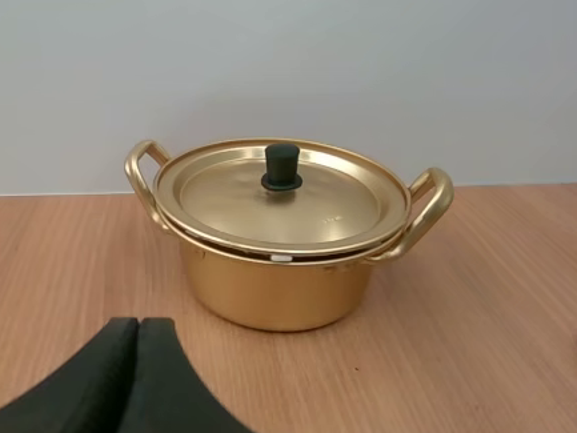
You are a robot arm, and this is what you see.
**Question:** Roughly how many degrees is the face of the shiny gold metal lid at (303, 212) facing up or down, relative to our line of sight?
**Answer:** 61 deg up

